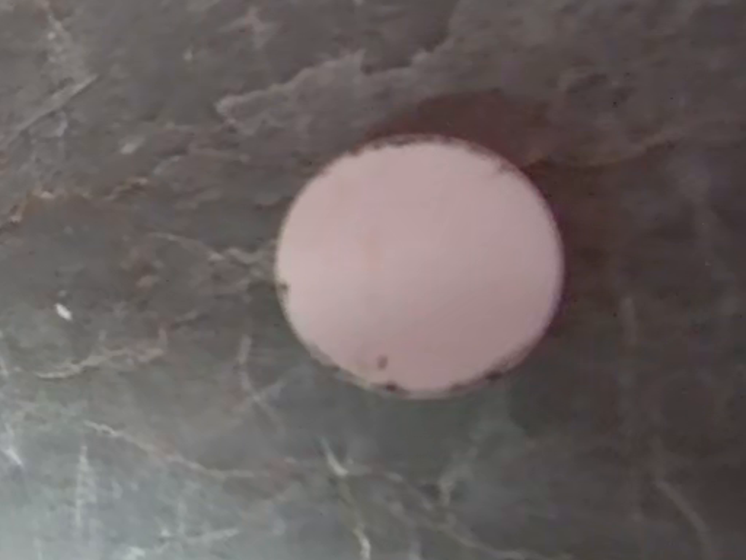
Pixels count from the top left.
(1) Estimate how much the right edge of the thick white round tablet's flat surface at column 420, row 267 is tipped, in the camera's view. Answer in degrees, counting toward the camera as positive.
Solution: 3
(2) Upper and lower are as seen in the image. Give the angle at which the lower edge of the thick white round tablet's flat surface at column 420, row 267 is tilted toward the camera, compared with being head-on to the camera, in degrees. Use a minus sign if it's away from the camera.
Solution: 1
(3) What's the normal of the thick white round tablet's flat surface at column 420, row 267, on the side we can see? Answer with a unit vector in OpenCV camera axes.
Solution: (-0.09, -0.01, -1.00)
